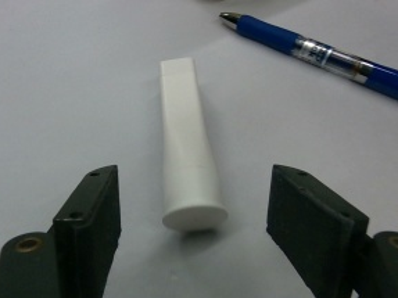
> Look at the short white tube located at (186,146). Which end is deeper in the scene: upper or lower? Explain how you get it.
Ends: lower (195,230); upper (176,58)
Axis, upper to lower (right, down, forward): x=0.11, y=0.78, z=-0.61
Result: Upper
